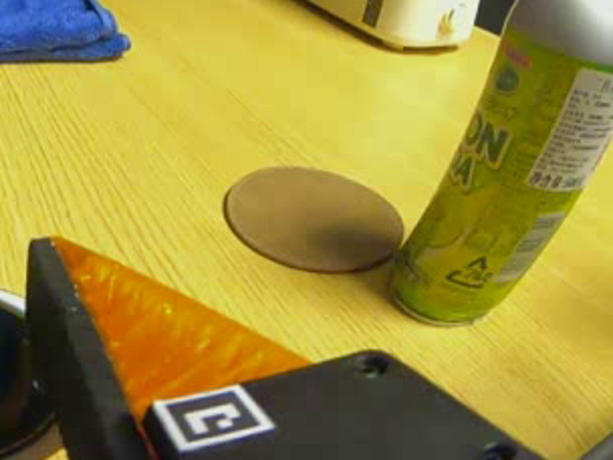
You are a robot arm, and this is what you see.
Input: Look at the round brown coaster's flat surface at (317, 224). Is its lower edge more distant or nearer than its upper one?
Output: nearer
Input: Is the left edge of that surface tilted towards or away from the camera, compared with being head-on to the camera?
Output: towards
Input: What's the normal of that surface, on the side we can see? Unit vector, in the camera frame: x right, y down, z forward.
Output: (0.28, -0.79, -0.54)
